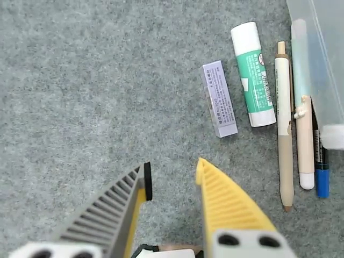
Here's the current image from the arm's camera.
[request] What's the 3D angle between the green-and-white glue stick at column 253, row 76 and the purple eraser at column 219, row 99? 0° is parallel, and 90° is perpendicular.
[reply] 4 degrees
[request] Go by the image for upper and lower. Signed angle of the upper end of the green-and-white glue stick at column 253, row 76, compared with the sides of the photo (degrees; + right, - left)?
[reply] -11
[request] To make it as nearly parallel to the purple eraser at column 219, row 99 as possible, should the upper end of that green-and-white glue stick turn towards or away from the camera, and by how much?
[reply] turn it 3 degrees towards the camera
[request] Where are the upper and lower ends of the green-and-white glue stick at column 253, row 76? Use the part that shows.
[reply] column 243, row 23 and column 263, row 126
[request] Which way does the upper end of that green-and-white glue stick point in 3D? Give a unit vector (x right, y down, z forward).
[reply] [-0.22, -0.97, -0.09]
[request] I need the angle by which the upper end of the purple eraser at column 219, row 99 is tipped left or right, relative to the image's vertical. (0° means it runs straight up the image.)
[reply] 15 degrees left
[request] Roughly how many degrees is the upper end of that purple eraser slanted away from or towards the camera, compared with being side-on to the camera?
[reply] 3 degrees towards
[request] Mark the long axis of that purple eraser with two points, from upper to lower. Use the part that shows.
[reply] column 209, row 62 and column 229, row 135
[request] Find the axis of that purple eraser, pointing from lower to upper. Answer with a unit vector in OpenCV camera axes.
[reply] [-0.28, -0.95, -0.11]
